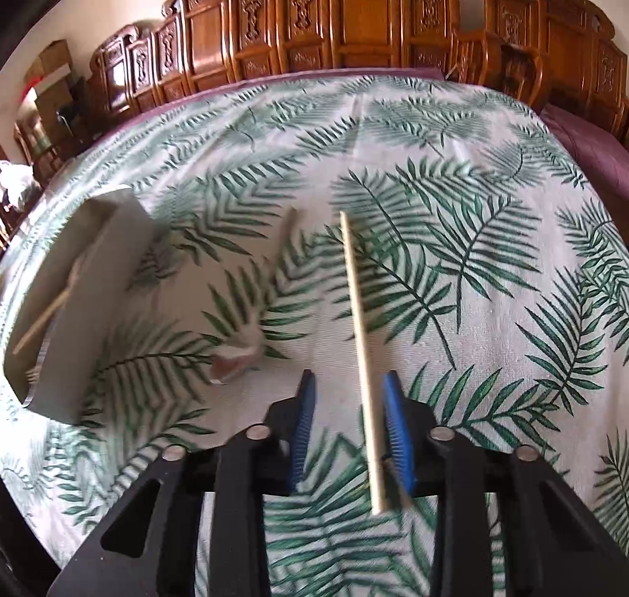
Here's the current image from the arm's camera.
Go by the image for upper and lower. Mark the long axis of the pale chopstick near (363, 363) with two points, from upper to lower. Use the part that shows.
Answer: (343, 211) and (382, 514)
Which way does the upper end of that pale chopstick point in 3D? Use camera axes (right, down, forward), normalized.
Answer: [-0.04, -0.86, 0.52]
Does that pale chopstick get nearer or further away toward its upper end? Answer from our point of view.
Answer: further away
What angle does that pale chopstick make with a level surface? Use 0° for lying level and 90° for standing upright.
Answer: 0 degrees
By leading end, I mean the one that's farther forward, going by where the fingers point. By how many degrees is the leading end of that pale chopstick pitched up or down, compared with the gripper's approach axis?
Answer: up by 47 degrees
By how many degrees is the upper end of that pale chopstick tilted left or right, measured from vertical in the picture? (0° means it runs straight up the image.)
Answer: left by 7 degrees
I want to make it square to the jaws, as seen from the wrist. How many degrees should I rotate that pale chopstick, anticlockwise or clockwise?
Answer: turn it clockwise by 8 degrees
